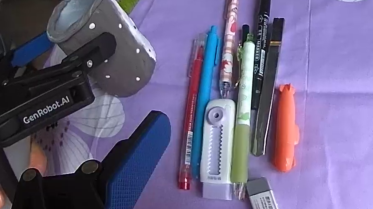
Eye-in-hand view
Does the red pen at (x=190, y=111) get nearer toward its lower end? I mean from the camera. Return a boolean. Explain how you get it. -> Ends: lower (x=184, y=189); upper (x=201, y=33)
Axis, upper to lower (right, down, forward): x=-0.13, y=0.92, z=-0.36
Result: true
